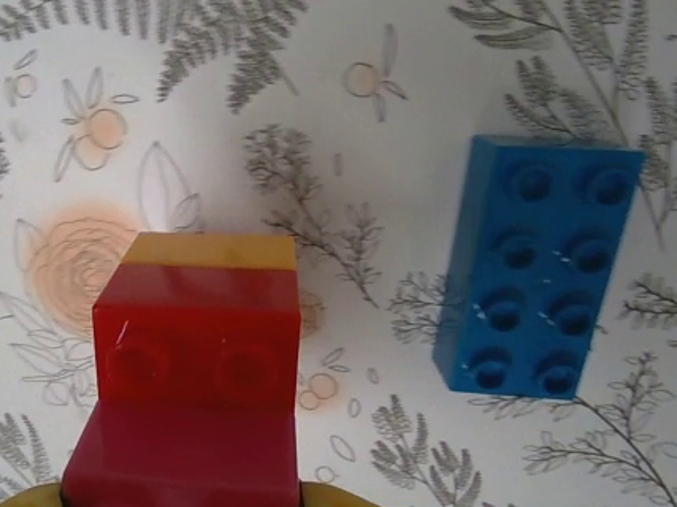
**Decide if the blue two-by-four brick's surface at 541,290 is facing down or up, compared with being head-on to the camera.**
Down.

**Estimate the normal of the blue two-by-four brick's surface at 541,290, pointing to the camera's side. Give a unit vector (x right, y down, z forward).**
(0.04, 0.29, -0.96)

